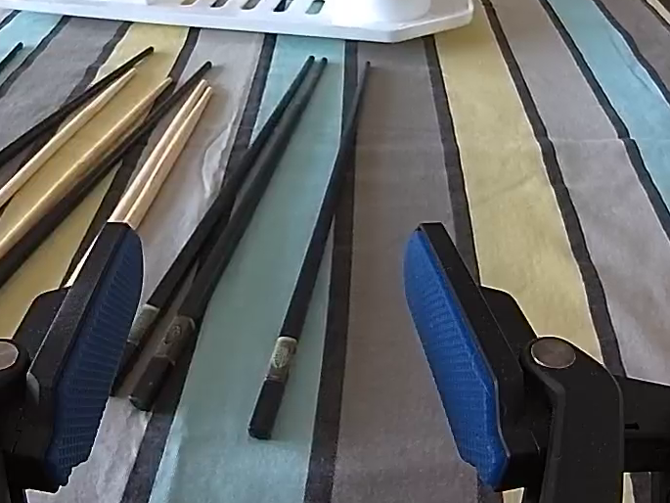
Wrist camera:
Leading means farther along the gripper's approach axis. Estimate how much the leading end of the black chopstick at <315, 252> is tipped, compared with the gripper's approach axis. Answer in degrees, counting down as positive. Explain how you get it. Ends: upper <368, 63>; lower <255, 438>
Axis, lower to upper (right, down, forward): [0.18, -0.70, 0.69]
Fingers: [-0.10, -0.51, 0.86]
Result: -16
